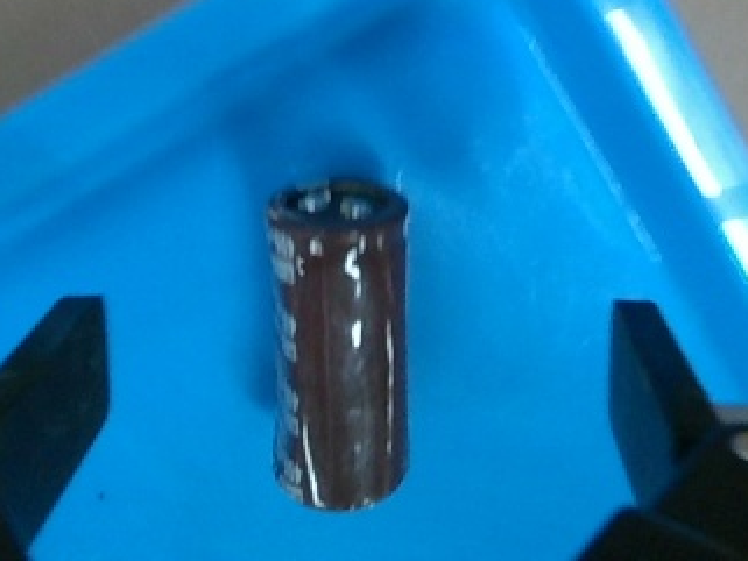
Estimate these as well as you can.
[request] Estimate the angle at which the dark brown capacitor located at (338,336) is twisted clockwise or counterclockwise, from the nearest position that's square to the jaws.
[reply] 1° counterclockwise
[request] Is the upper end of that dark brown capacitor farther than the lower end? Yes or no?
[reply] No
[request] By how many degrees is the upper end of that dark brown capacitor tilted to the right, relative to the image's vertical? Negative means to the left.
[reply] -3
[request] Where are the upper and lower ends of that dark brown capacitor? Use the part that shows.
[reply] (331,180) and (346,509)
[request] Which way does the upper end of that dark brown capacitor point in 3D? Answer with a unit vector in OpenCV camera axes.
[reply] [-0.04, -0.91, -0.42]
